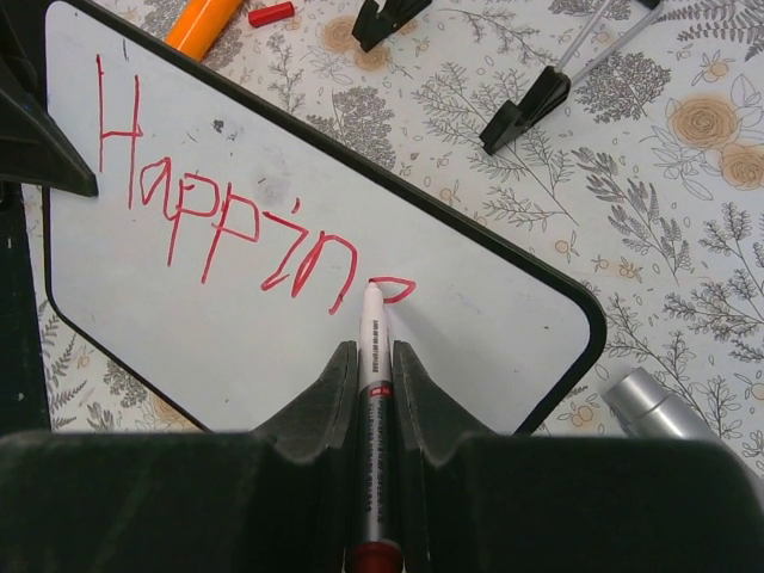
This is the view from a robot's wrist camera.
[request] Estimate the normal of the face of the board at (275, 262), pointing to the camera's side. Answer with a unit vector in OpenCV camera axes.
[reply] [-0.42, 0.35, -0.84]
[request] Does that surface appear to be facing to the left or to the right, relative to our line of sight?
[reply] left
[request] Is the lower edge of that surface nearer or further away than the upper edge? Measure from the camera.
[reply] further away
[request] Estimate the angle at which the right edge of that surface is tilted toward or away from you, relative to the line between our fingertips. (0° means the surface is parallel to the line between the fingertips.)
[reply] 25 degrees toward
